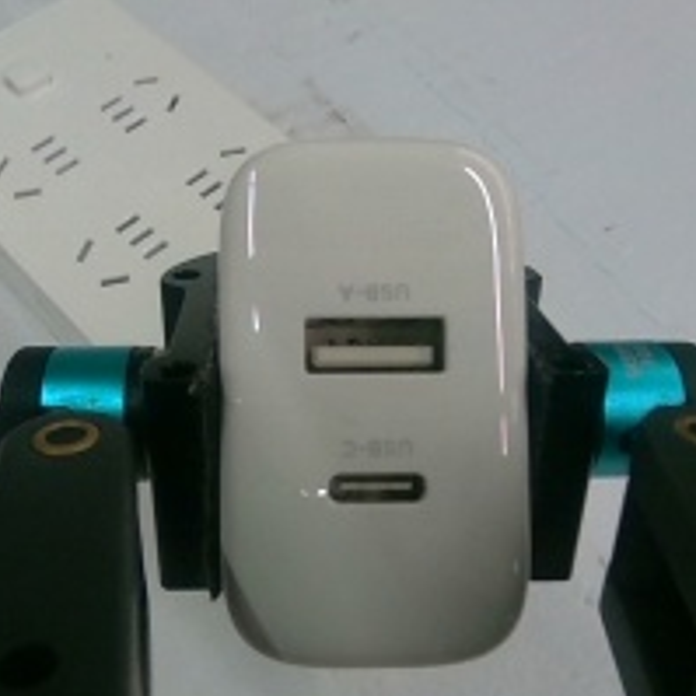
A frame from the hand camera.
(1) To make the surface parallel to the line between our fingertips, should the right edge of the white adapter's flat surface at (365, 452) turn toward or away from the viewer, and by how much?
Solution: Turn it away from the viewer by 4°.
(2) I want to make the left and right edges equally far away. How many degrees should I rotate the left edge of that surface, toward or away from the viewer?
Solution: Turn it away from the viewer by 2°.
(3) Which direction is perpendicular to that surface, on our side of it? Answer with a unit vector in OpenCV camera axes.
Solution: [0.02, -0.06, -1.00]
